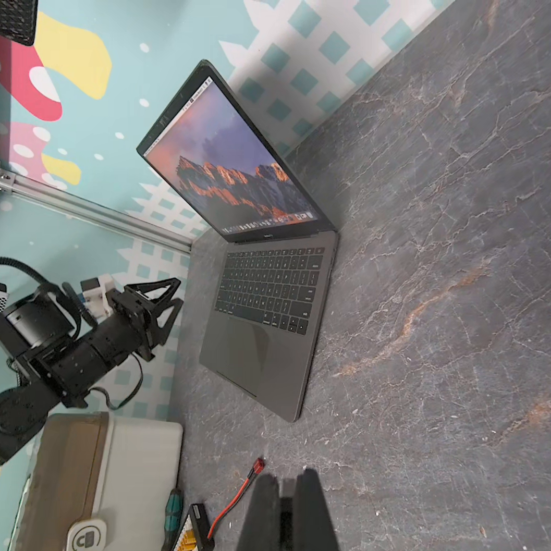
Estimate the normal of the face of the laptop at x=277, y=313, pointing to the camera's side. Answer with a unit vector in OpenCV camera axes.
(-0.82, -0.28, -0.50)
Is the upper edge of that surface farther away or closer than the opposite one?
Farther away
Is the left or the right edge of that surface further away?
Left
